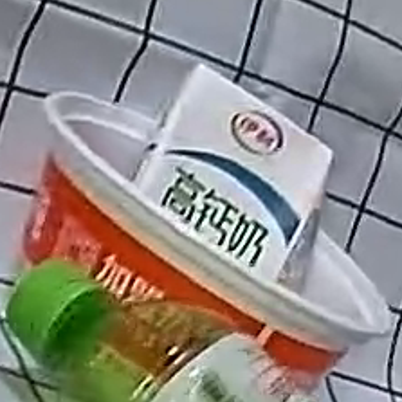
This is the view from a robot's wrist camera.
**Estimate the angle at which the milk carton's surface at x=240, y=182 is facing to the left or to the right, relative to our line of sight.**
right by 21 deg

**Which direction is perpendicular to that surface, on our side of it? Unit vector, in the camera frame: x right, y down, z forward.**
(0.32, -0.10, -0.94)

